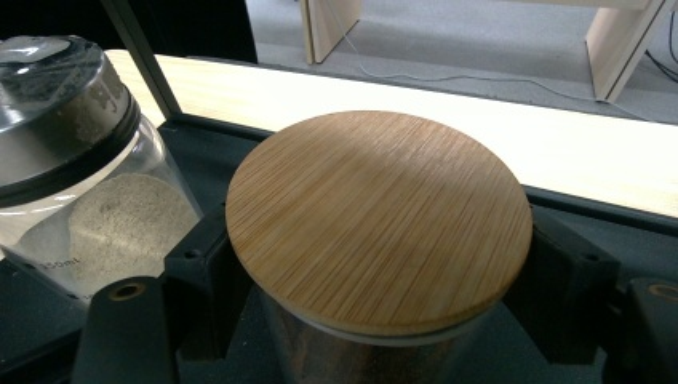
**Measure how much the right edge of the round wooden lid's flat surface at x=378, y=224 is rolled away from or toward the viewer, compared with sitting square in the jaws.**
0°

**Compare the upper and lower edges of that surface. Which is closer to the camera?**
lower

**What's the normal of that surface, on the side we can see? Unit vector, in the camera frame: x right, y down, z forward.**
(0.01, -0.69, -0.73)

